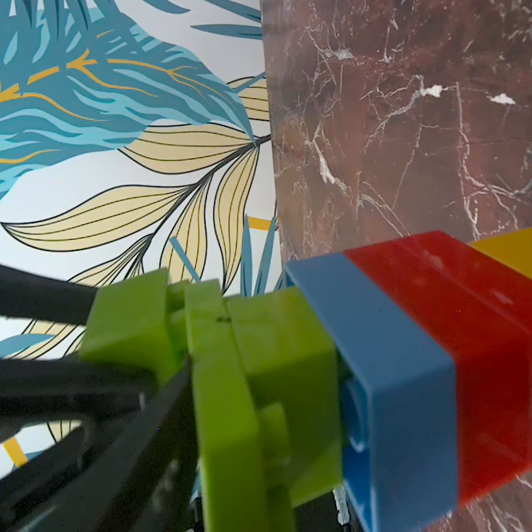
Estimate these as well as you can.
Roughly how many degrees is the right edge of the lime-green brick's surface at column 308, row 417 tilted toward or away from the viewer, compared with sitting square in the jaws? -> away by 21 degrees
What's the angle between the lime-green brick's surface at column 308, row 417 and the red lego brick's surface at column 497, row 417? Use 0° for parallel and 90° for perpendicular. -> 3 degrees
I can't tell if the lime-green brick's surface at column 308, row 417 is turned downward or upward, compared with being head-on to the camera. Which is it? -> down
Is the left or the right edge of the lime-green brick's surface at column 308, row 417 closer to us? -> left
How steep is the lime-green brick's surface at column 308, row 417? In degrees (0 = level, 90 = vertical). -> 86 degrees
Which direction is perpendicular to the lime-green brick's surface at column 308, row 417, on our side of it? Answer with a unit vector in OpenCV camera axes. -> (0.14, 0.35, -0.93)
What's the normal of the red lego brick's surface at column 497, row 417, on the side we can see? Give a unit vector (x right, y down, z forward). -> (0.18, 0.37, -0.91)
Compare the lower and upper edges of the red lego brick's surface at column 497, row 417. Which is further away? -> lower
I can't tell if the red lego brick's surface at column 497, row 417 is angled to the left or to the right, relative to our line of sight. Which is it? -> right
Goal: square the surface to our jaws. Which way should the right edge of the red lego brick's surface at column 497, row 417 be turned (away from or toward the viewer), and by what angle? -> turn it toward the viewer by 23 degrees
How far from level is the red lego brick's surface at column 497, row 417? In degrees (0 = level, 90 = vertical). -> 88 degrees
